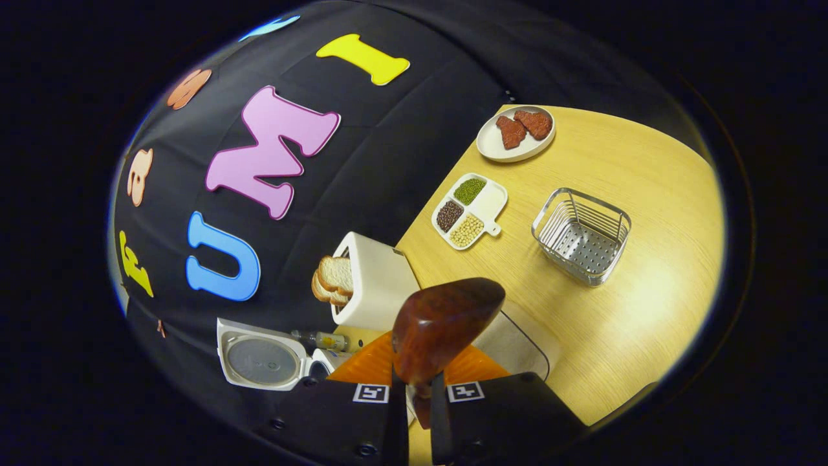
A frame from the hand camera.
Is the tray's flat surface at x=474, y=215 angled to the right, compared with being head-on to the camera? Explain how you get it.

Normal (right, down, forward): (-0.78, -0.35, -0.51)
Result: No.

